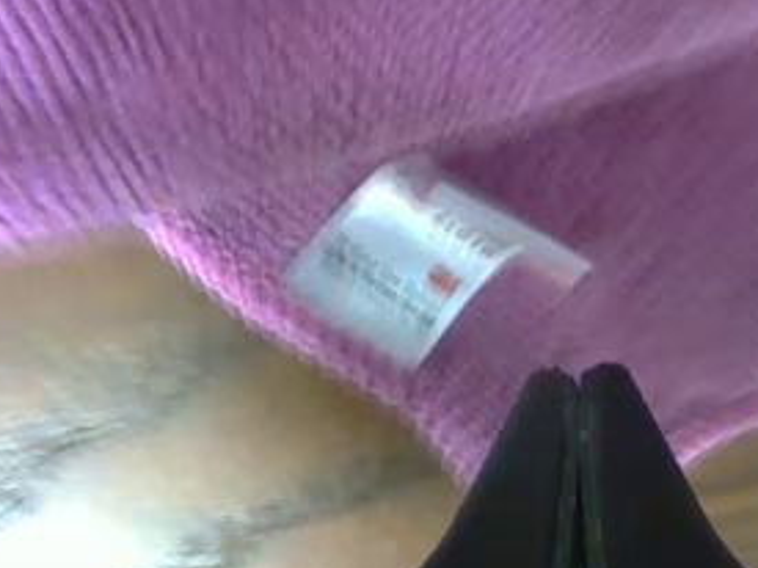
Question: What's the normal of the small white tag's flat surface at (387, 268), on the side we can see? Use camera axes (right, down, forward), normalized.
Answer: (0.06, 0.33, -0.94)

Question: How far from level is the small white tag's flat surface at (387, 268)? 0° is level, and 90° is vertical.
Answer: 8°

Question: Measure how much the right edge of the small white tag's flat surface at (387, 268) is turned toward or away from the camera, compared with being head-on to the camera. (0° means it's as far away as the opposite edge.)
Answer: Away by 4°

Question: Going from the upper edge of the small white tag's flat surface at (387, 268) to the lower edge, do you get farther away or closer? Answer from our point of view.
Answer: Farther away

